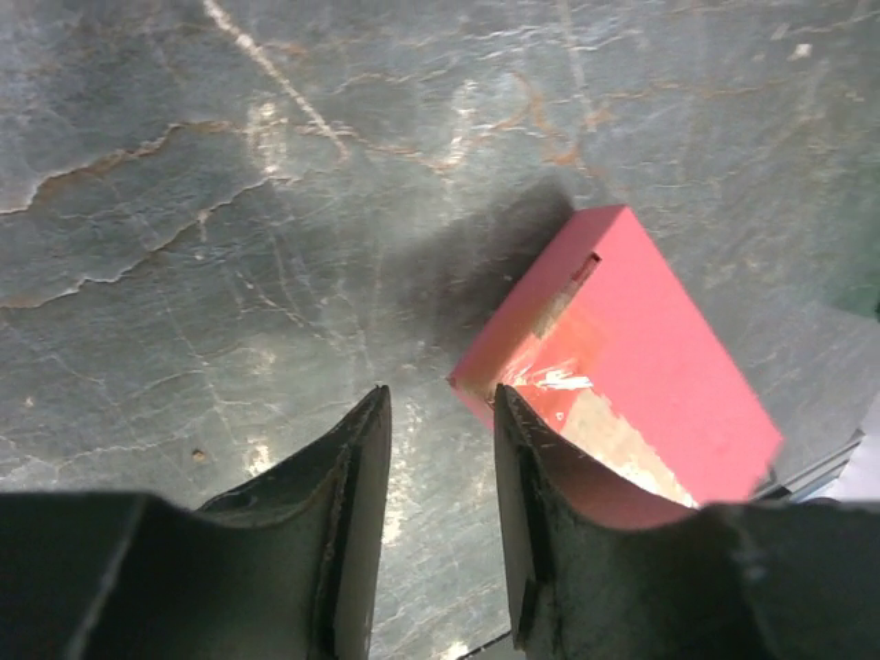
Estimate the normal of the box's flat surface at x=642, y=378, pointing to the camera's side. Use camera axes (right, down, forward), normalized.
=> [0.46, 0.05, -0.89]
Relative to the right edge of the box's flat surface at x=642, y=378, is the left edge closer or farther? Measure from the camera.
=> closer
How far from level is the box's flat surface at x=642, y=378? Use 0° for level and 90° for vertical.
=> 26°
